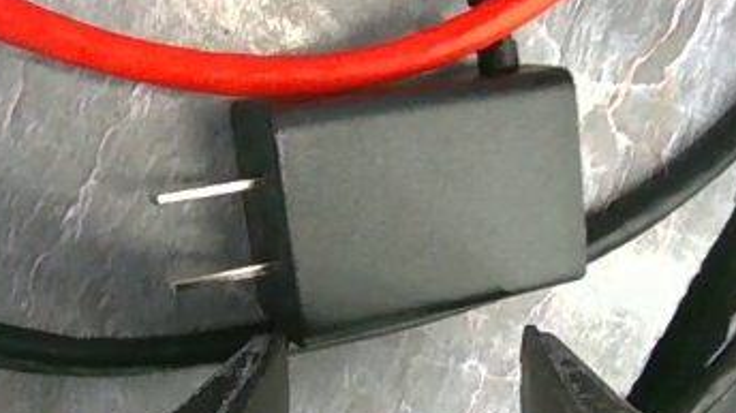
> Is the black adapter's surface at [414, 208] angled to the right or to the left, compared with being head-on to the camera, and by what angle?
23 deg to the right
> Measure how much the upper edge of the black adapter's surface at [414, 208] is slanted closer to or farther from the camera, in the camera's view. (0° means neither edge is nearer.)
5 deg closer to the camera
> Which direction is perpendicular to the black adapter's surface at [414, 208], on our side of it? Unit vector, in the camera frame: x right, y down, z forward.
x=0.35, y=0.08, z=-0.93
